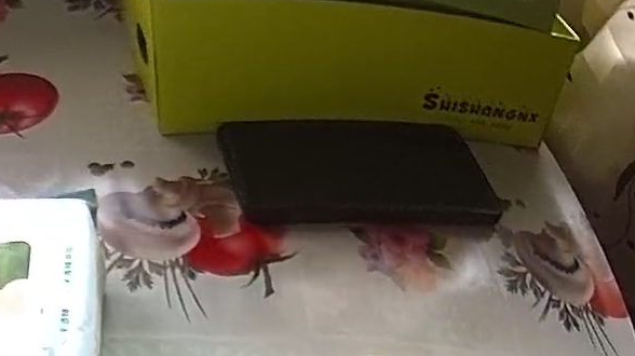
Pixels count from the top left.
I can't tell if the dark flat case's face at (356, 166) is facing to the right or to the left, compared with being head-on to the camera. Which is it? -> right
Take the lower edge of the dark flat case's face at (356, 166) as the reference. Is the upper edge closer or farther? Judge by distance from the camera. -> farther
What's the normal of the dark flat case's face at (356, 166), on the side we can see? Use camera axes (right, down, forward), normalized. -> (0.18, -0.71, -0.68)
